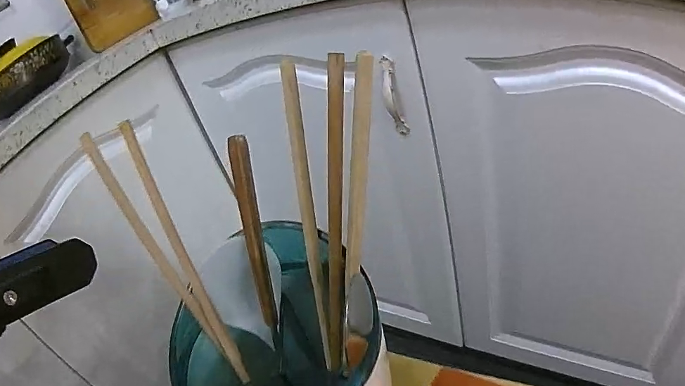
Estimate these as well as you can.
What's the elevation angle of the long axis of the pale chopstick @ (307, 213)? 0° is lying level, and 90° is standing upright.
67 degrees
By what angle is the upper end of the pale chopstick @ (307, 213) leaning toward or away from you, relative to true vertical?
18 degrees away
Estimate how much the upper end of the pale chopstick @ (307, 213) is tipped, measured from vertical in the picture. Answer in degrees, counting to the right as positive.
-8
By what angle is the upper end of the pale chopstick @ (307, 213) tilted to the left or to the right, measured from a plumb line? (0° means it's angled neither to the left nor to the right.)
16 degrees right
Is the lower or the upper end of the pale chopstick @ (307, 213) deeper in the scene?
lower
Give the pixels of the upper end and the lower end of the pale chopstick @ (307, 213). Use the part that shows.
(287, 58) and (329, 369)
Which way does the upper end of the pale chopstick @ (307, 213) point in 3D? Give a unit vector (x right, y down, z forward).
(-0.10, -0.97, -0.22)
